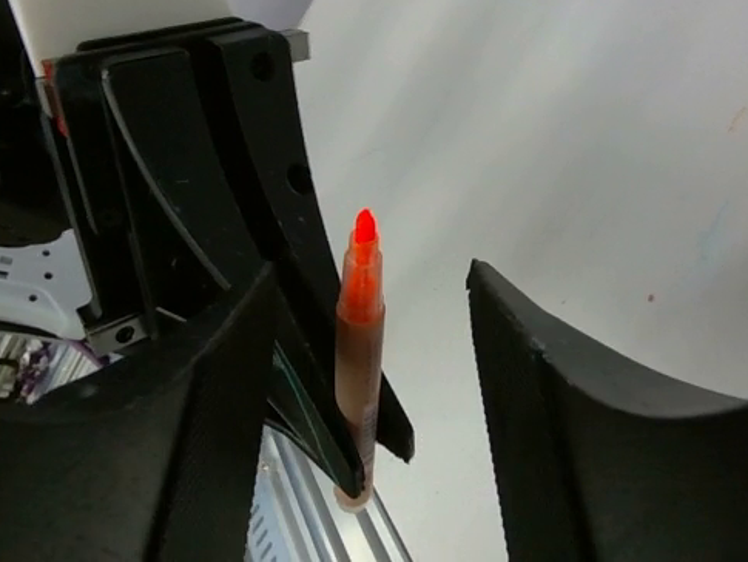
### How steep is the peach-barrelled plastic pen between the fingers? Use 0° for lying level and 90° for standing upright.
36 deg.

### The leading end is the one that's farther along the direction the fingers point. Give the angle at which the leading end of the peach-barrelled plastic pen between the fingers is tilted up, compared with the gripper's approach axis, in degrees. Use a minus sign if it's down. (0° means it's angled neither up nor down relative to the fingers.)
73

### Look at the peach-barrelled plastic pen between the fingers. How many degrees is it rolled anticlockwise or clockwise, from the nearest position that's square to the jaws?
1 deg clockwise.

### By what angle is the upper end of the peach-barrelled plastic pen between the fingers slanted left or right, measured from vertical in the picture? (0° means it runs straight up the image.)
0 deg.

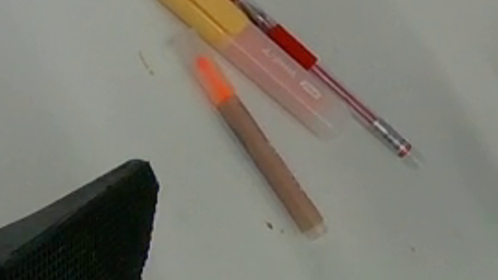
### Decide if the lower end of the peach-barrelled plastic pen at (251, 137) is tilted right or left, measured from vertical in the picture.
Right.

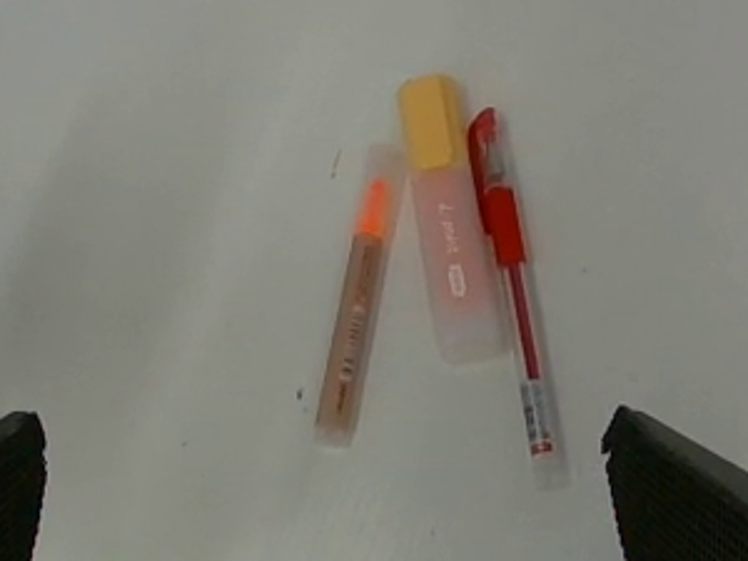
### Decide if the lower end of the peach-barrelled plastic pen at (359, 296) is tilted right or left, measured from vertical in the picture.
Left.

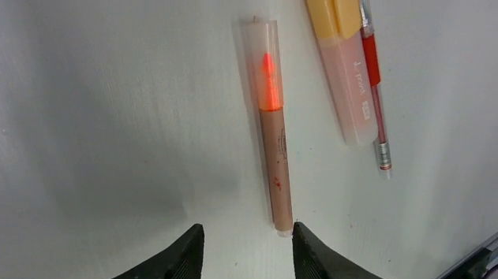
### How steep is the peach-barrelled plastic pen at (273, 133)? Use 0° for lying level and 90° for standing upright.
0 deg.

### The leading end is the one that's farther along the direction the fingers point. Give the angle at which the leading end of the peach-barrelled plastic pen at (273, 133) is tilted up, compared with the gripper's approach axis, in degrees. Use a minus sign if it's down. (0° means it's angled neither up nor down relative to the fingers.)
70

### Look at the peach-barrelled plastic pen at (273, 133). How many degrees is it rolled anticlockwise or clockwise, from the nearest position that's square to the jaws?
8 deg anticlockwise.

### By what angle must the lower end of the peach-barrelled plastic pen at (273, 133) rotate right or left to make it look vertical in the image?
Turn it 6 deg left.

